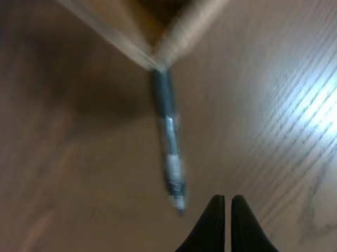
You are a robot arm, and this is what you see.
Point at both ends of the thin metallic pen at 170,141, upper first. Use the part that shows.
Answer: 160,70 and 179,215
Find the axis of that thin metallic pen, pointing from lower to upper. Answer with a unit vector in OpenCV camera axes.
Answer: (-0.12, -0.94, -0.33)
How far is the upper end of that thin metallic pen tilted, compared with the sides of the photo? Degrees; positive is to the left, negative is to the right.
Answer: 7
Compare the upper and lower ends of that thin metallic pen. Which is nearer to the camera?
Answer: upper
